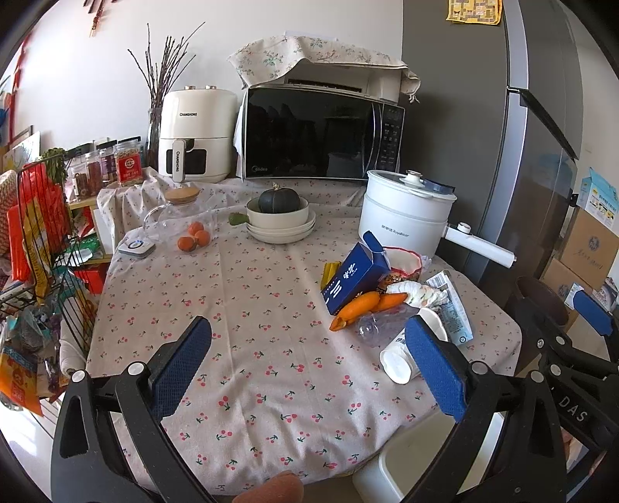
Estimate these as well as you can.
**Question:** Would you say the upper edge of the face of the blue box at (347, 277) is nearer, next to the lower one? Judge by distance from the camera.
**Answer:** no

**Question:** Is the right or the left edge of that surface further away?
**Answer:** left

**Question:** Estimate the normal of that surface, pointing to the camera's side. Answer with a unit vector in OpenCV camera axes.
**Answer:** [-0.84, -0.30, -0.46]

